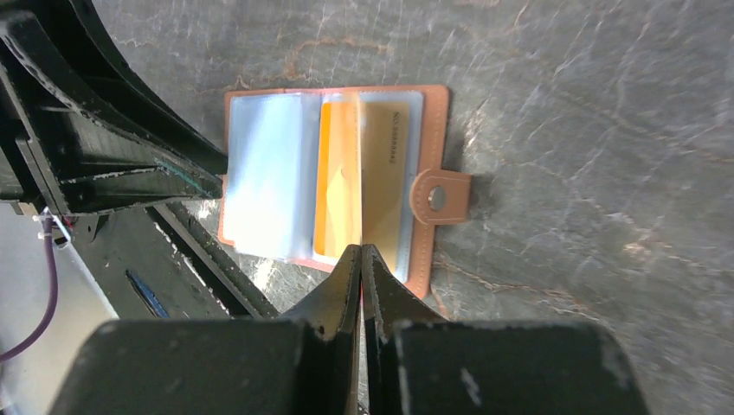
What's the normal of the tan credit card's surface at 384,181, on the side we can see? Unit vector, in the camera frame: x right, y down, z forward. [-0.39, 0.06, -0.92]
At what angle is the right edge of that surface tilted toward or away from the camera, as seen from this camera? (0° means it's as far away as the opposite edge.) toward by 20 degrees
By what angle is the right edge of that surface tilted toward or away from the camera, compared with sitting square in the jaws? toward by 23 degrees
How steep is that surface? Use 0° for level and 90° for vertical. 8 degrees
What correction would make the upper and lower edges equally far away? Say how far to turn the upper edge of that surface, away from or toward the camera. 0 degrees
